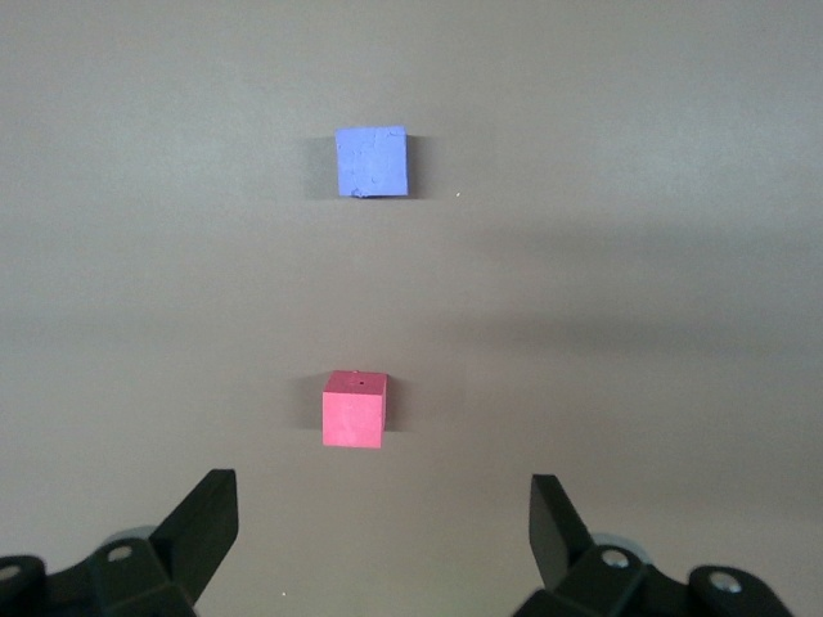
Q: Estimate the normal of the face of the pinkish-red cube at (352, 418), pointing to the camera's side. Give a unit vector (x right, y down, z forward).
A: [-0.02, 0.23, -0.97]
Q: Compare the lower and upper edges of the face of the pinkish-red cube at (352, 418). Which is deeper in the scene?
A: Lower.
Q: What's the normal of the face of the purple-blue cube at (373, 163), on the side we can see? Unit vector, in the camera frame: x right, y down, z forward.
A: [0.00, 0.23, -0.97]
